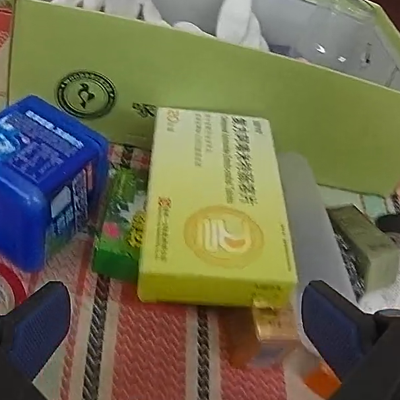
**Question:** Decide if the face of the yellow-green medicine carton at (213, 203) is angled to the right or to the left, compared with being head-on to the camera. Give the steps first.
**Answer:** Normal (right, down, forward): x=0.14, y=-0.70, z=-0.70
Result: Right

